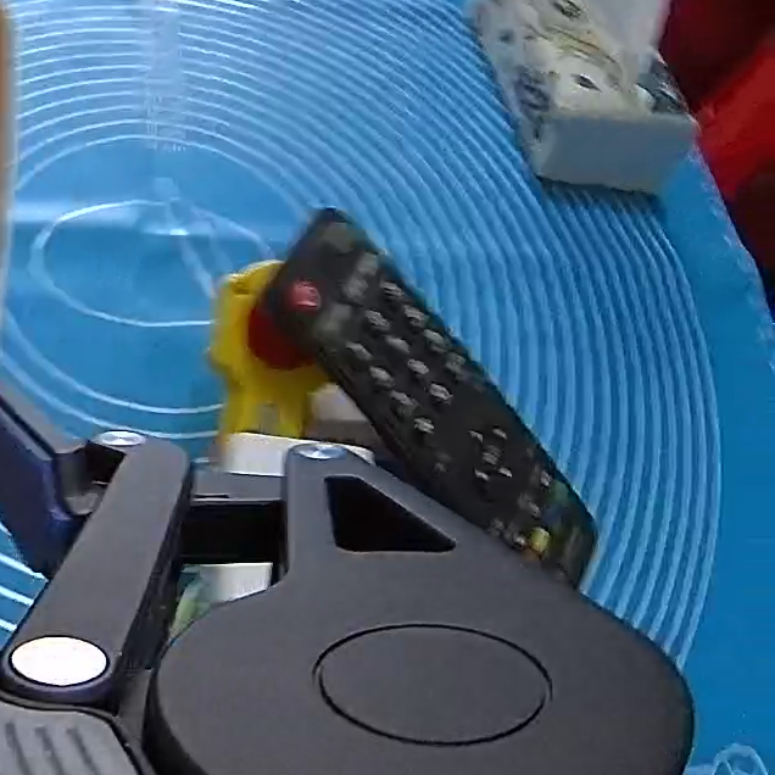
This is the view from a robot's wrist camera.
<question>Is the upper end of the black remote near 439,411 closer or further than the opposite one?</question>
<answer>Closer.</answer>
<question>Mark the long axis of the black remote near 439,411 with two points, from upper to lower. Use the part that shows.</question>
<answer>287,247 and 577,581</answer>
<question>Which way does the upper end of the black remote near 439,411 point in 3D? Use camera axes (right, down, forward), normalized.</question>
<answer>x=-0.66, y=-0.67, z=-0.34</answer>
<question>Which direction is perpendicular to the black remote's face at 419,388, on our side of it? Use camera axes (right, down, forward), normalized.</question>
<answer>x=0.64, y=-0.27, z=-0.71</answer>
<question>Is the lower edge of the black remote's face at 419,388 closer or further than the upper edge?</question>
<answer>Closer.</answer>
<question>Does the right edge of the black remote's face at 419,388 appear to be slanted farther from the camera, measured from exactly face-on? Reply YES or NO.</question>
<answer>YES</answer>
